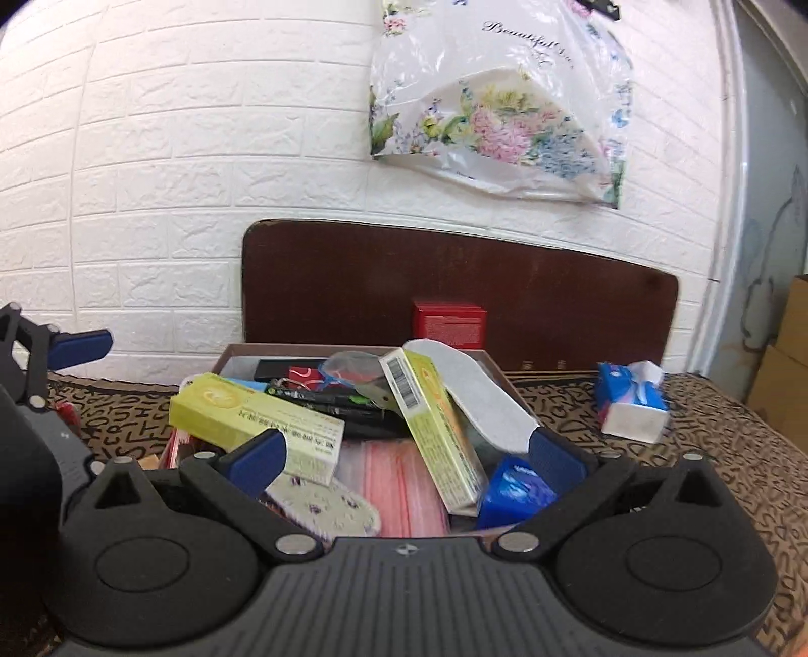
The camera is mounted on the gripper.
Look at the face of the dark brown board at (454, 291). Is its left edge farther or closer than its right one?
Closer
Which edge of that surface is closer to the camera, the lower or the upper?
Upper
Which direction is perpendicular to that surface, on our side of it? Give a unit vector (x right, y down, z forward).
(0.21, 0.33, -0.92)
